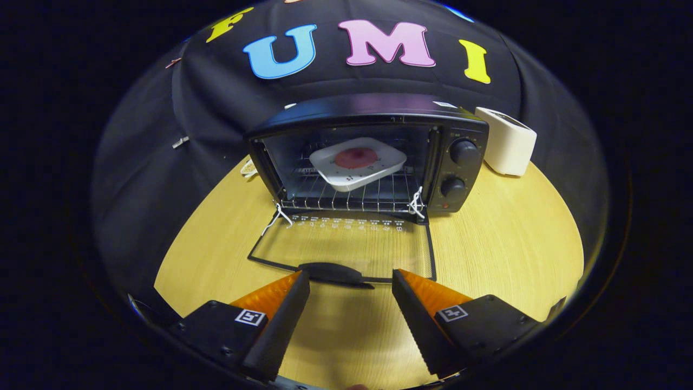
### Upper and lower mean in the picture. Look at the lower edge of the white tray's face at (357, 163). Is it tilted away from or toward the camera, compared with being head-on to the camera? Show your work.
Normal (right, down, forward): x=-0.14, y=-0.70, z=-0.70
Result: Toward

